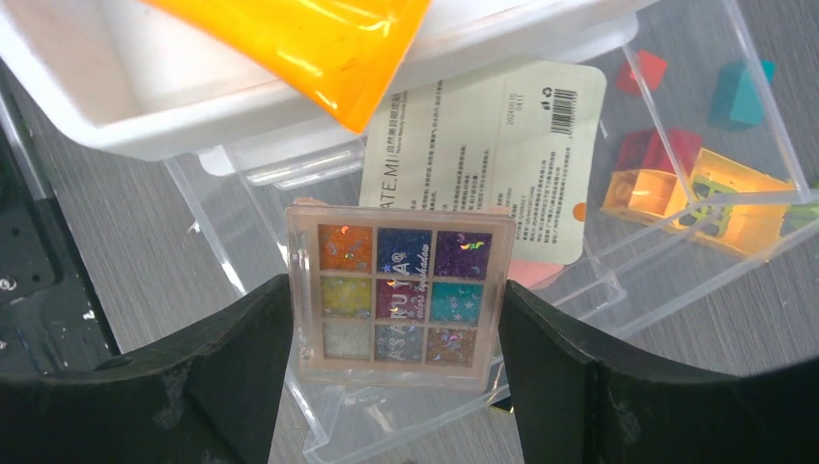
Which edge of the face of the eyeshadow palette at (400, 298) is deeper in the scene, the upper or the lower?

The lower edge

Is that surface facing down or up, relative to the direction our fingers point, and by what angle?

Up by 24°

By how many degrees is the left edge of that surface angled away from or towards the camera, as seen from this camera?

Away from the camera by 2°

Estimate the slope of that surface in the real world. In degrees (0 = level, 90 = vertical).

22°

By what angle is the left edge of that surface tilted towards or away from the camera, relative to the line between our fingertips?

Away from the camera by 1°

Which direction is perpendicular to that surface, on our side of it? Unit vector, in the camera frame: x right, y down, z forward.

[-0.01, 0.42, -0.91]

